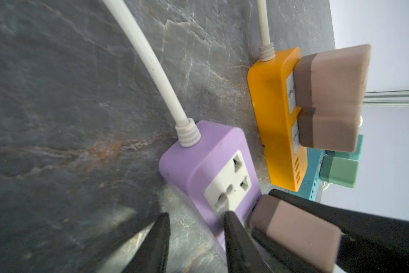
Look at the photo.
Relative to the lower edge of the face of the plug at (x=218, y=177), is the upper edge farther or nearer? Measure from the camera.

nearer

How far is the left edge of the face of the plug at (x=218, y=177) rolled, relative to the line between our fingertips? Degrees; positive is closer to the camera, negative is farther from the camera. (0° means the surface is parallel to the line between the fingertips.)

37

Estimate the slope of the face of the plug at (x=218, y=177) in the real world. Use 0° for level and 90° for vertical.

3 degrees

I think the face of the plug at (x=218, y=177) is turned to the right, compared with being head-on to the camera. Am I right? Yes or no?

yes

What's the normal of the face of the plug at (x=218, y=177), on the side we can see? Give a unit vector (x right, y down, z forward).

x=0.66, y=0.15, z=-0.73

